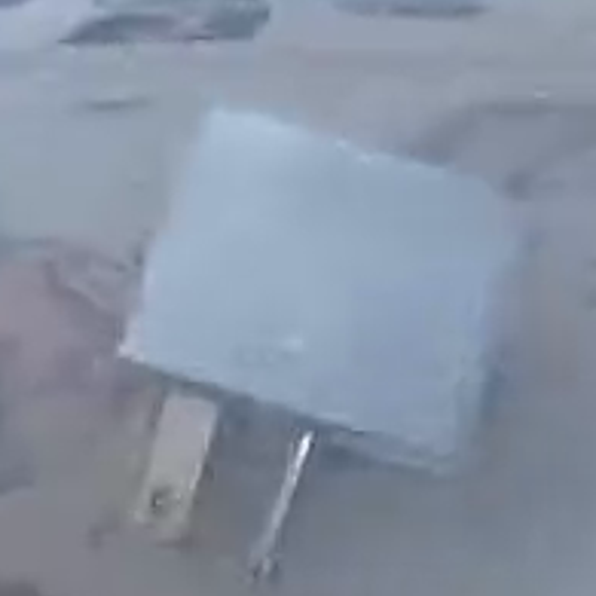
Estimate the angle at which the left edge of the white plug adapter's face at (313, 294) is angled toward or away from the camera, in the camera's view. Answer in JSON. {"direction": "away", "degrees": 15}
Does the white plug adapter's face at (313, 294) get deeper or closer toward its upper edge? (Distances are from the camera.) closer
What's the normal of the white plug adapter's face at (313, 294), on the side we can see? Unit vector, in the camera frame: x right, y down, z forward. [-0.20, 0.65, -0.73]
